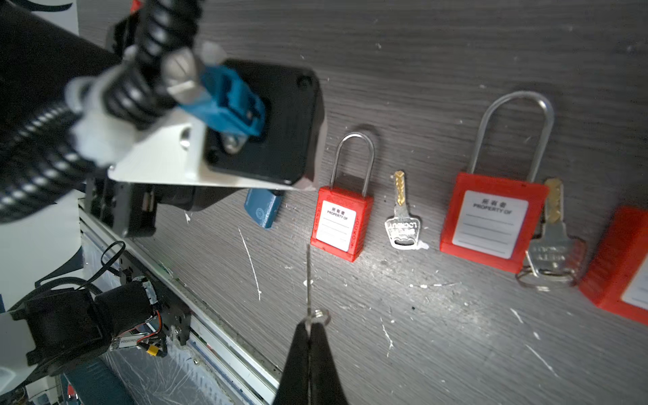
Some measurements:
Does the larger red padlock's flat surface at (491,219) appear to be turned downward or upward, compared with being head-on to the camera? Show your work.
Normal (right, down, forward): x=-0.47, y=0.16, z=-0.87
Result: down
